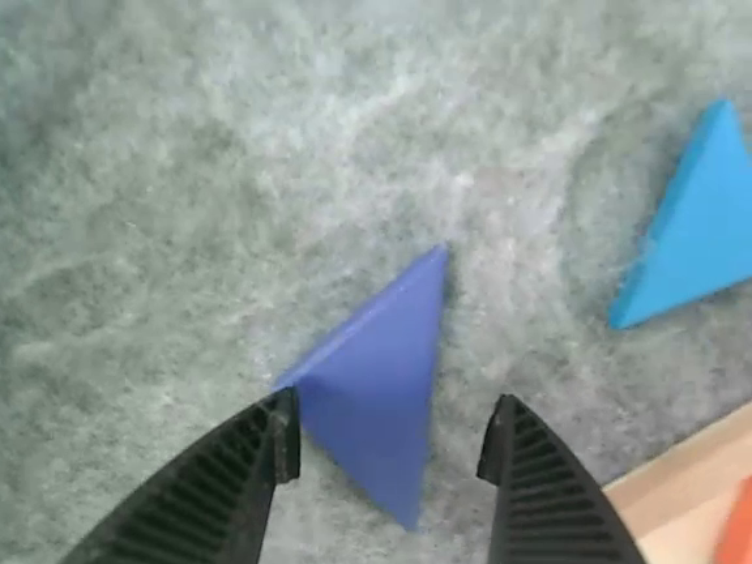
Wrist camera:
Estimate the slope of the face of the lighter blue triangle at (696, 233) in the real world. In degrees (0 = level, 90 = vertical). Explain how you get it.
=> Normal (right, down, forward): x=0.02, y=0.17, z=-0.99
Up: x=0.09, y=0.23, z=-0.97
Result: 5 degrees
